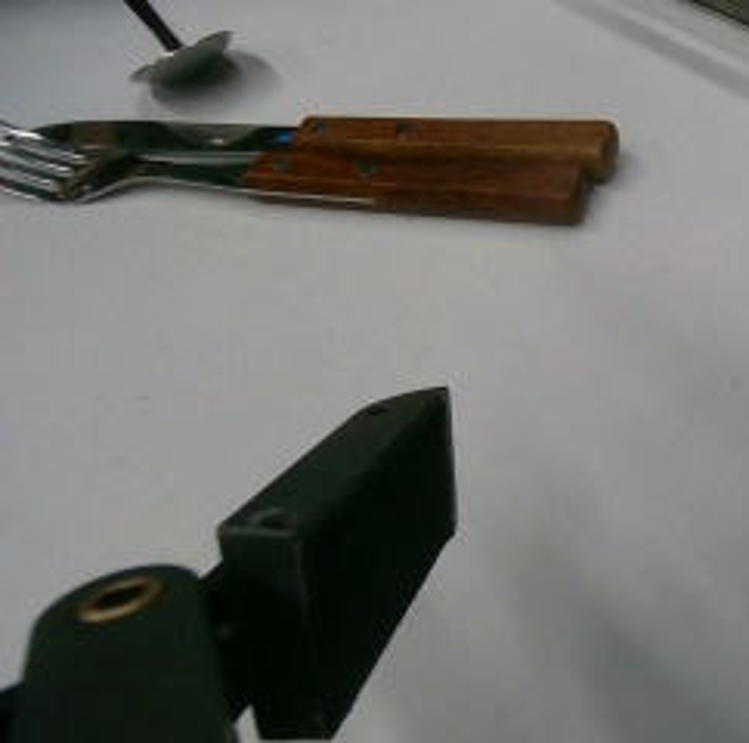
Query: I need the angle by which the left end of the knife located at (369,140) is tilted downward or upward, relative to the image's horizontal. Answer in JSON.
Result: {"direction": "none", "degrees": 0}
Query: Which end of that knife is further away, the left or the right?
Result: left
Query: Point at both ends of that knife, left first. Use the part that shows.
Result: (40,139) and (617,139)
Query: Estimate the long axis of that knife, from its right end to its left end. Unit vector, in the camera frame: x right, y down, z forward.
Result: x=-0.82, y=-0.07, z=0.56
